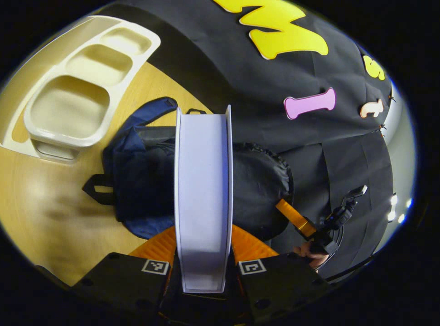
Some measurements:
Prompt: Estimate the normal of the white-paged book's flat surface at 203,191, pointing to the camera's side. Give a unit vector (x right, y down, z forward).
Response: [0.12, -0.11, -0.99]

